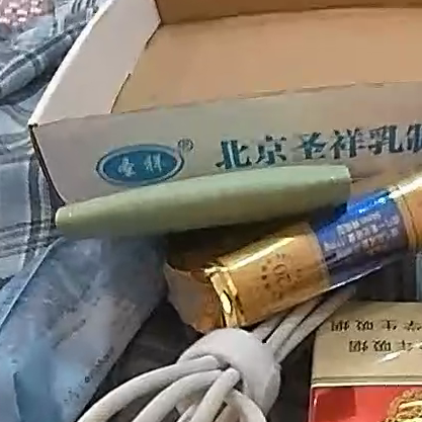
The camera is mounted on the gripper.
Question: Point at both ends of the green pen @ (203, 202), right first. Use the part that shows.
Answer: (352, 185) and (56, 226)

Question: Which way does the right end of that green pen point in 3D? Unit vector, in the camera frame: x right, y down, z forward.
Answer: [0.99, -0.12, -0.01]

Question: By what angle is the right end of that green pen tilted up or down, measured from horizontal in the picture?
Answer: Up by 8 deg.

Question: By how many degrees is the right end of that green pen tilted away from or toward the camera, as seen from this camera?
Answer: Toward by 1 deg.

